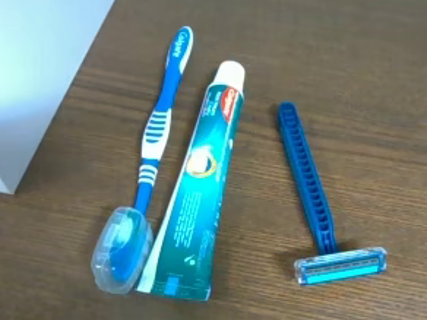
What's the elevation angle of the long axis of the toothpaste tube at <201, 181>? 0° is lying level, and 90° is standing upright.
6°
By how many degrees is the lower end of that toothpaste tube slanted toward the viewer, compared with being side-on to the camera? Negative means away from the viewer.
30
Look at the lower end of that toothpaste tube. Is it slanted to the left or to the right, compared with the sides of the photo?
left
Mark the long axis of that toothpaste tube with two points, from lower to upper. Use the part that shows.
<168, 298> and <234, 62>
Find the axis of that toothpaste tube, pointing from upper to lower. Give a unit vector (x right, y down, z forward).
x=-0.23, y=0.83, z=-0.51
